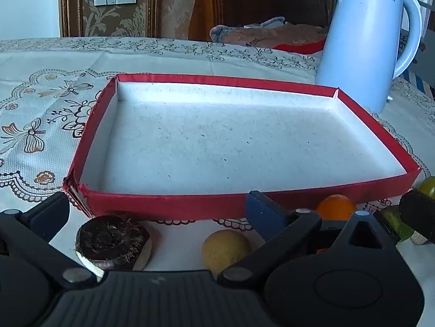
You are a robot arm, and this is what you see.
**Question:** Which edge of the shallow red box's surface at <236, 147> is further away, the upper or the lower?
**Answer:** Upper

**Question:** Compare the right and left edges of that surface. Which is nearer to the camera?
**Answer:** Left

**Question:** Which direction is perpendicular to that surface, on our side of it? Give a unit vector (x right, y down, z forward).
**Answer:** (0.16, -0.76, -0.63)

